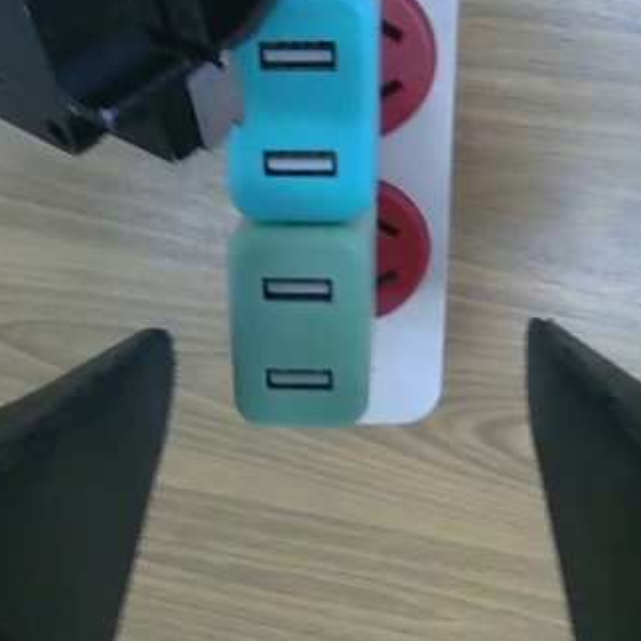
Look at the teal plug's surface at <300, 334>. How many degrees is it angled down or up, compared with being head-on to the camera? 27 degrees down
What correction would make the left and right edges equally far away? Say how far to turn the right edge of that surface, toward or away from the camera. turn it 6 degrees away from the camera
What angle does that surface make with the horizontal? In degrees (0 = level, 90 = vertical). 5 degrees
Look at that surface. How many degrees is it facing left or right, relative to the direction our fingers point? 0 degrees
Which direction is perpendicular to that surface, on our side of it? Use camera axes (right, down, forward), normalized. [-0.07, 0.44, -0.90]
